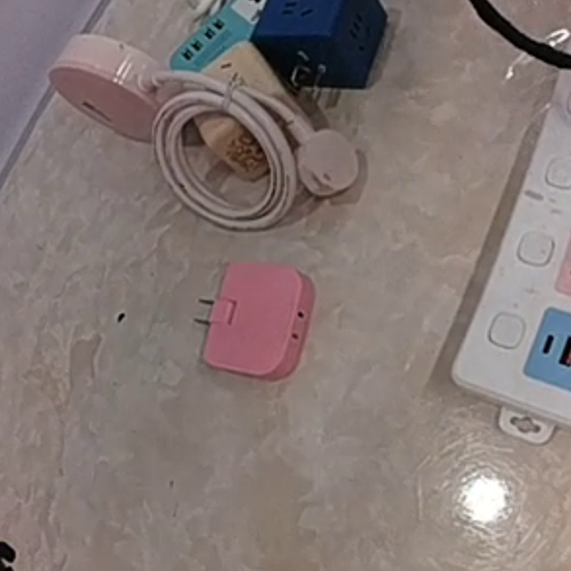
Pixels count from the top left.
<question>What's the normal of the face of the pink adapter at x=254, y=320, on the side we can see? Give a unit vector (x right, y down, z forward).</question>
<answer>x=-0.44, y=-0.32, z=-0.84</answer>
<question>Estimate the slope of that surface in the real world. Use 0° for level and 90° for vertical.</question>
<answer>1°.</answer>
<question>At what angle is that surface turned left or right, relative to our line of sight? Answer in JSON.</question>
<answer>{"direction": "left", "degrees": 30}</answer>
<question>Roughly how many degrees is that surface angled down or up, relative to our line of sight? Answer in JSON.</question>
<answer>{"direction": "up", "degrees": 19}</answer>
